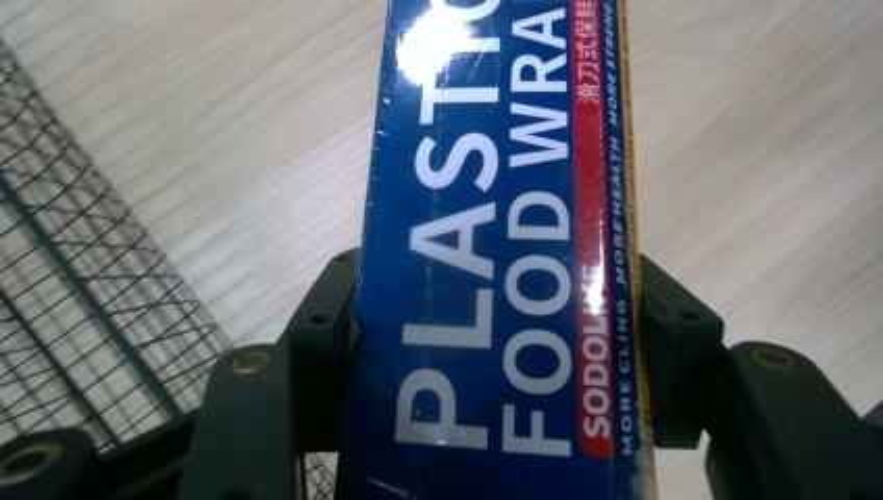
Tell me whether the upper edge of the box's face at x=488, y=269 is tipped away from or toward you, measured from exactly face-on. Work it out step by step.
Normal (right, down, forward): (-0.17, -0.27, -0.95)
Result: away from me
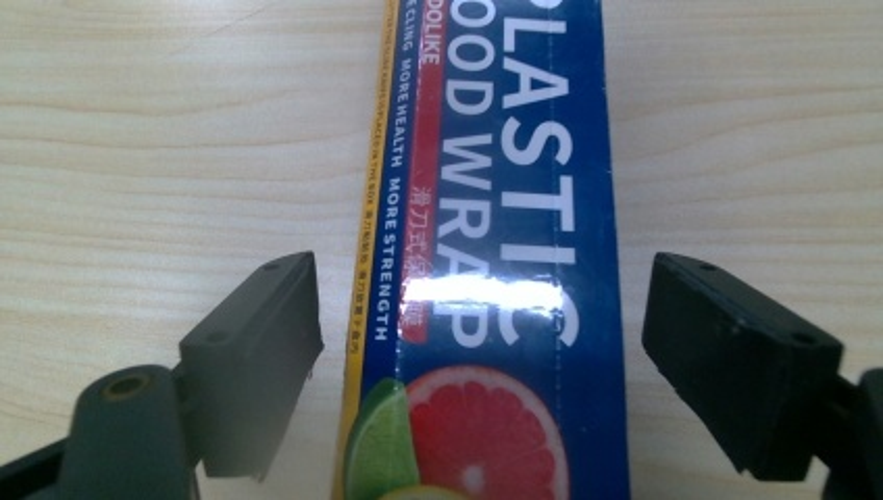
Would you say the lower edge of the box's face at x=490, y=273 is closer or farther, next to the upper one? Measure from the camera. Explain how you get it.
Normal (right, down, forward): (-0.03, -0.32, -0.95)
Result: closer
